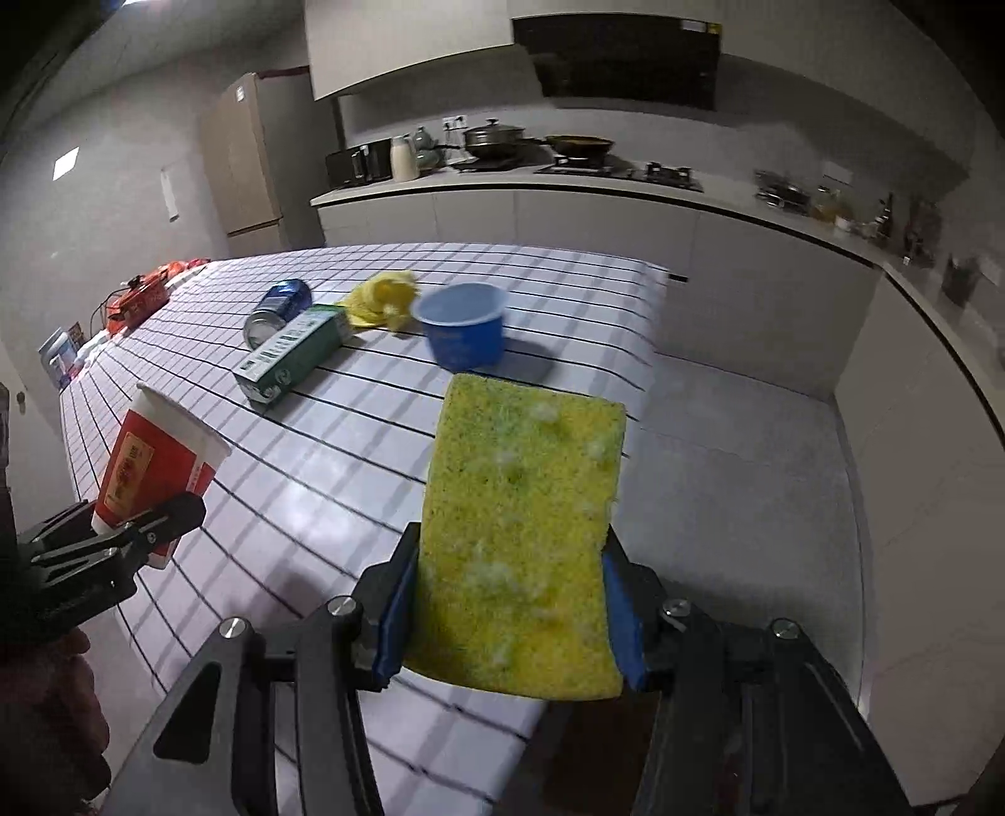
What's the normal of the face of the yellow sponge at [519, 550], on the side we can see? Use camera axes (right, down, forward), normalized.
(0.02, -0.53, -0.85)

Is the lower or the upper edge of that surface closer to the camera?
lower

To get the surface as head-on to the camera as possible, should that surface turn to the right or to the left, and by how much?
turn it left by 3 degrees

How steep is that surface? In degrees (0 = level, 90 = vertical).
16 degrees

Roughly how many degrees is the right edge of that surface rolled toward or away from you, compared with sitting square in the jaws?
away by 1 degree

